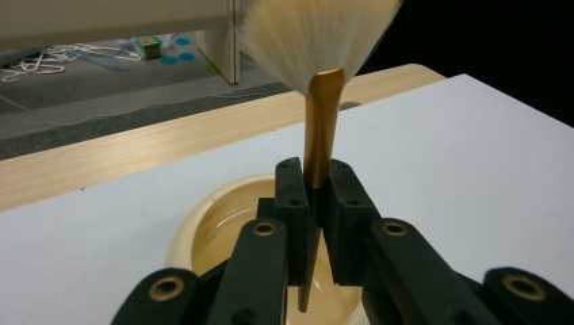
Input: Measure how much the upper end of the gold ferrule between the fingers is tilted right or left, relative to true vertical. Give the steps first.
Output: Ends: upper (326, 67); lower (315, 188)
Axis, lower to upper (right, down, forward): (0.01, -0.82, -0.58)
Up: (0.10, -0.72, -0.69)
Result: Left by 7 degrees.
